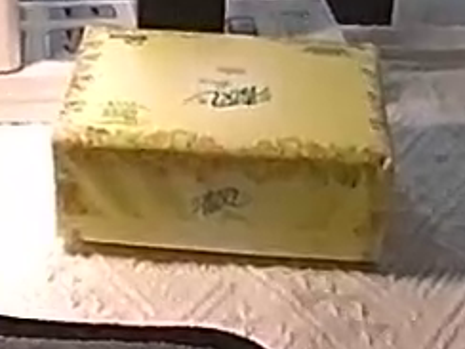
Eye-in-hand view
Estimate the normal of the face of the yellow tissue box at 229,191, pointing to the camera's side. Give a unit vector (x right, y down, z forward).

x=-0.03, y=0.52, z=-0.85

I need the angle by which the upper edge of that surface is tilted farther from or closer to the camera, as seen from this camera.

32 deg closer

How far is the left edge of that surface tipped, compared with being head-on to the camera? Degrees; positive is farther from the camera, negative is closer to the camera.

2

